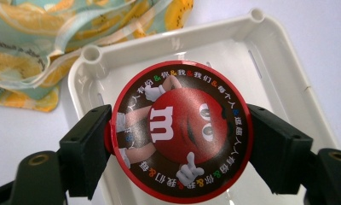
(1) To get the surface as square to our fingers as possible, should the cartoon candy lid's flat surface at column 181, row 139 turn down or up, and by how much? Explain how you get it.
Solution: Normal (right, down, forward): [0.07, -0.17, -0.98]
Fingers: [-0.06, -0.31, 0.95]
Result: turn it 27 degrees down
